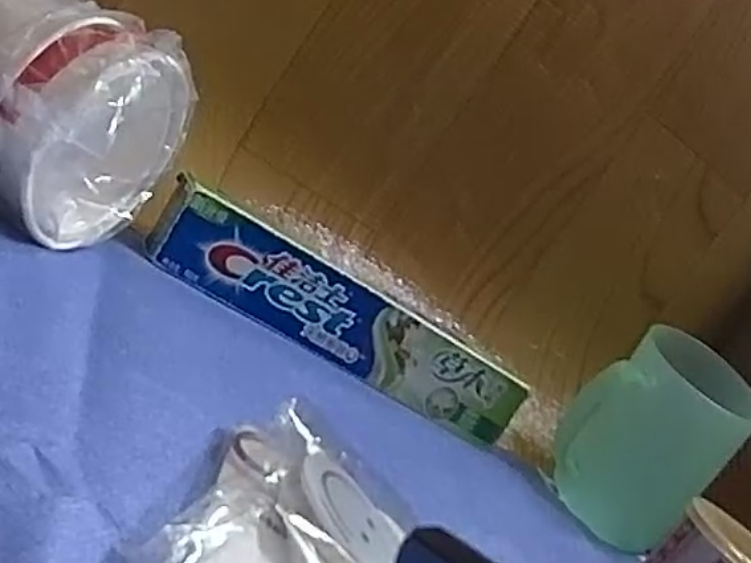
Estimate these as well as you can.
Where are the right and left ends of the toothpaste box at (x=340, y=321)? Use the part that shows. (x=524, y=429) and (x=154, y=215)
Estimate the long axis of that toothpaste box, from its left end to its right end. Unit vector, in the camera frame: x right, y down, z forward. (0.79, 0.47, 0.40)
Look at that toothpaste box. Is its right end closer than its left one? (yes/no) No.
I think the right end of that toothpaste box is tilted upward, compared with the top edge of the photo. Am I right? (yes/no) No.
